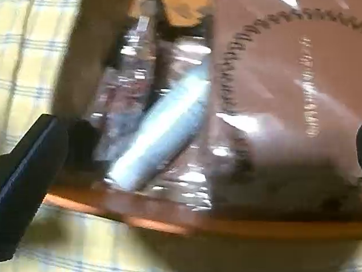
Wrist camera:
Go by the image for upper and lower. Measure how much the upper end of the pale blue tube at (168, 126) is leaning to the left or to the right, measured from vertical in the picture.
to the right by 35 degrees
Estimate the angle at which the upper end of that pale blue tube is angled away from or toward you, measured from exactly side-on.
0 degrees
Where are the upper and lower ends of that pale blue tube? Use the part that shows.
(216, 58) and (121, 194)
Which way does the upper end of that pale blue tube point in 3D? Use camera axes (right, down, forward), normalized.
x=0.56, y=-0.83, z=0.00
